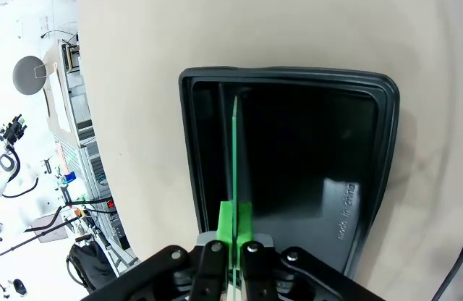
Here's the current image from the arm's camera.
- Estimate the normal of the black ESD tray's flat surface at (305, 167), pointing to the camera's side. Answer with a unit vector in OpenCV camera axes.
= (-0.64, 0.33, -0.69)
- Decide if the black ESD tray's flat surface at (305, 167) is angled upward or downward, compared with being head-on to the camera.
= down
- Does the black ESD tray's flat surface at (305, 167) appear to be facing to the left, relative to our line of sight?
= yes
